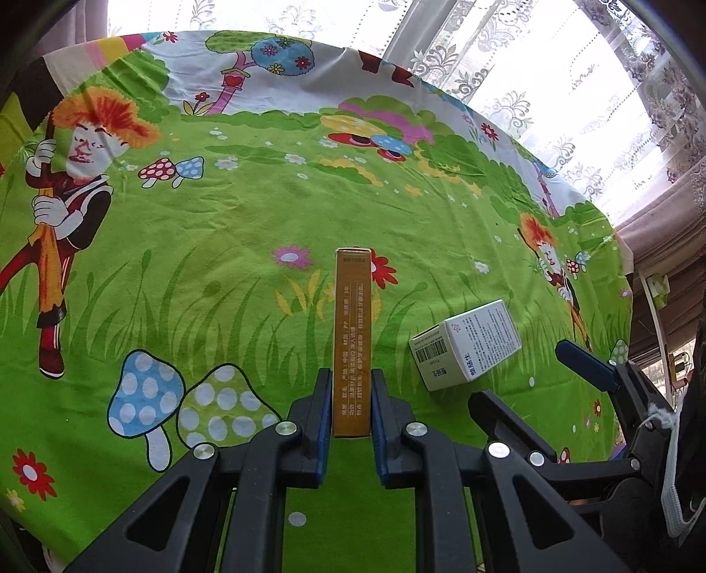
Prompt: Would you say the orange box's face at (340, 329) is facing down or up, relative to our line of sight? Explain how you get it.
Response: Normal (right, down, forward): [0.08, -0.35, -0.93]
Result: up

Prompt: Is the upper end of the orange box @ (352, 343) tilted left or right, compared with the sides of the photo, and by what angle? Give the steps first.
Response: Ends: upper (353, 247); lower (351, 438)
Result: right by 1 deg

